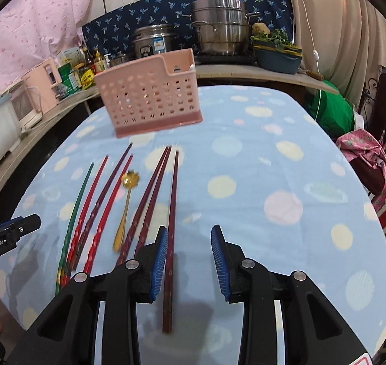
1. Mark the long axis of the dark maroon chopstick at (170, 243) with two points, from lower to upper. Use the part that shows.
(166, 333) and (177, 151)
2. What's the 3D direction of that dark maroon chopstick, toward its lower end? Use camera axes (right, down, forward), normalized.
(0.01, 0.73, -0.68)
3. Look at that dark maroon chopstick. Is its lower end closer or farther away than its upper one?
closer
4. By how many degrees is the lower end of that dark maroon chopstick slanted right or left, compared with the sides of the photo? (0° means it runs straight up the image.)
left by 3 deg
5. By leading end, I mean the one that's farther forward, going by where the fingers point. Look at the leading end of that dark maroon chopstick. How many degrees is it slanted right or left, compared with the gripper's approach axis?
0 deg
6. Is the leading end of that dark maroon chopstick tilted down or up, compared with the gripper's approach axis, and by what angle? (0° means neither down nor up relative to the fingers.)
up by 34 deg
